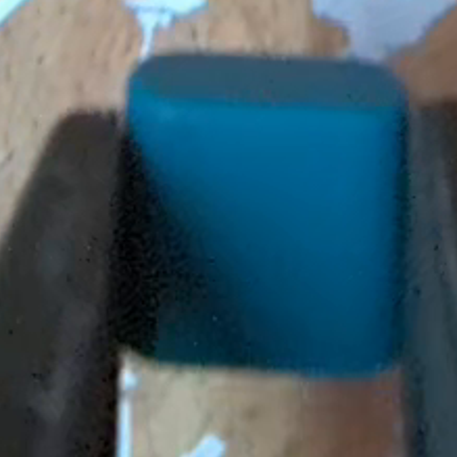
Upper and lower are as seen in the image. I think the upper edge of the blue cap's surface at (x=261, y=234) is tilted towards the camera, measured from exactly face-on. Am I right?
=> yes
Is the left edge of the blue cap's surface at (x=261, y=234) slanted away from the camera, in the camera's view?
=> no
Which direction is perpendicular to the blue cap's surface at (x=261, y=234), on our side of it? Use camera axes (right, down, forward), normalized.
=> x=0.16, y=0.40, z=-0.90
